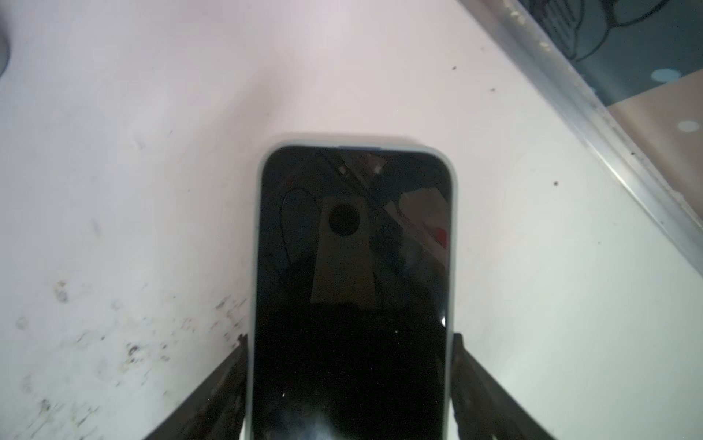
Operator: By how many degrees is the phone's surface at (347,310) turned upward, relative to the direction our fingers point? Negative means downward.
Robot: 29
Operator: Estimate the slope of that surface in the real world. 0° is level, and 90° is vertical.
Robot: 1 degree.
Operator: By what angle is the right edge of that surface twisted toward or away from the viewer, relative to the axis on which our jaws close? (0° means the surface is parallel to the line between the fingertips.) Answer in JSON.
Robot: {"direction": "away", "degrees": 2}
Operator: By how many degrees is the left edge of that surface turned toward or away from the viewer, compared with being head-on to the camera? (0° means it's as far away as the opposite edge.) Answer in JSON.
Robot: {"direction": "toward", "degrees": 2}
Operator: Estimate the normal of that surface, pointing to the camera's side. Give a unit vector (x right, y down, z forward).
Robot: x=0.05, y=-0.03, z=-1.00
